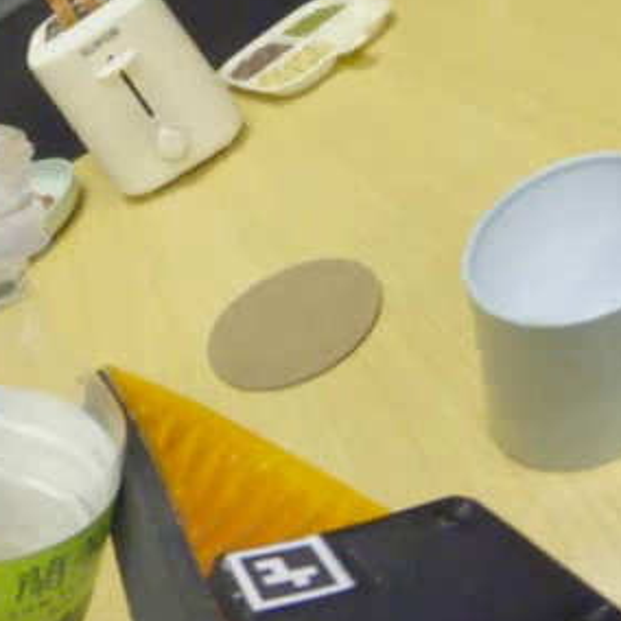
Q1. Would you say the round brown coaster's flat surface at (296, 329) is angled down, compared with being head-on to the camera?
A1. no

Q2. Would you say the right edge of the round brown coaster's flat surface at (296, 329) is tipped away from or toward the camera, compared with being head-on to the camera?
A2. toward the camera

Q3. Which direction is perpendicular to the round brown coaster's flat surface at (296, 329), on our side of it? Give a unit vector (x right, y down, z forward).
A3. (-0.38, -0.70, -0.61)

